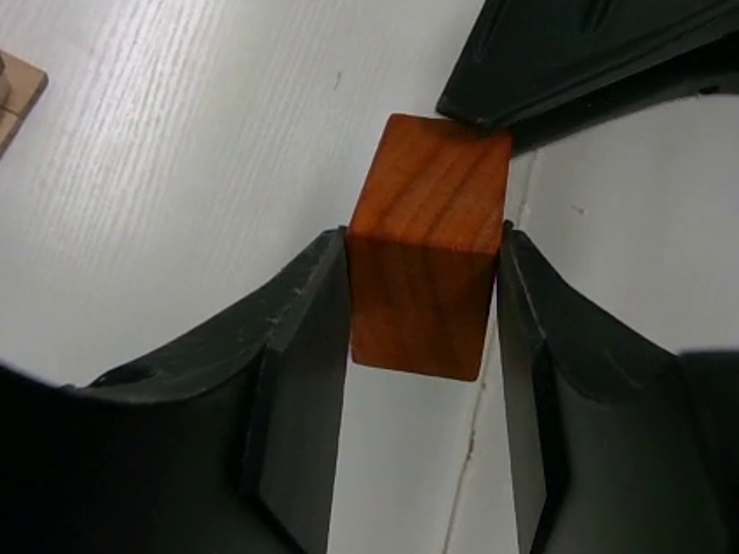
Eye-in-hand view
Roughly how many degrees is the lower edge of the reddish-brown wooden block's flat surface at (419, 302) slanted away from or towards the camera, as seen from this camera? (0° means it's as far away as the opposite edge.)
44 deg away.
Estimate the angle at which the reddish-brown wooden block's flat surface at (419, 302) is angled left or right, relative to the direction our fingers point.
7 deg left.
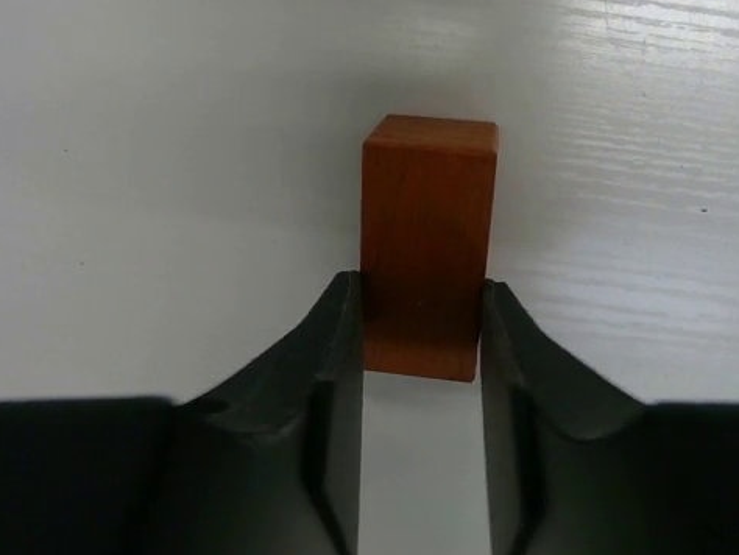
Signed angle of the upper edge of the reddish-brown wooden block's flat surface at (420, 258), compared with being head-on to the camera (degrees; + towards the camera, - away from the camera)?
27
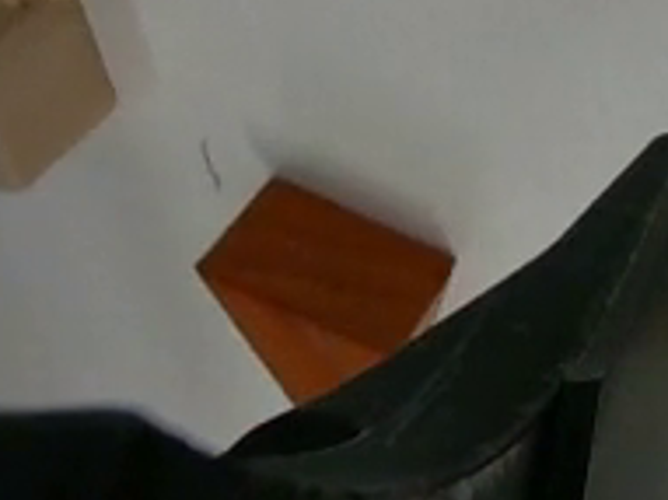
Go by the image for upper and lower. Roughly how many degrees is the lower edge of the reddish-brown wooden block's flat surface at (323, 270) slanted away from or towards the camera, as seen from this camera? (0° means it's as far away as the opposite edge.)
39 deg towards.
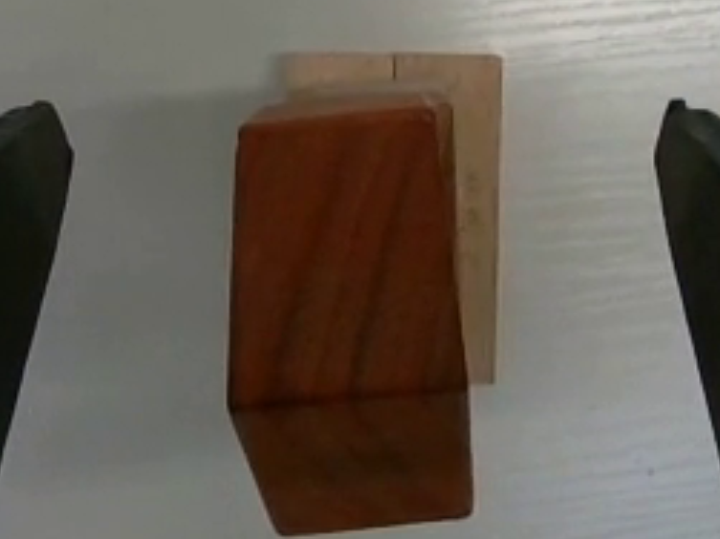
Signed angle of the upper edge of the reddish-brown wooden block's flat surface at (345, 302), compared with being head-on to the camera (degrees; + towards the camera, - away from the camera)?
13
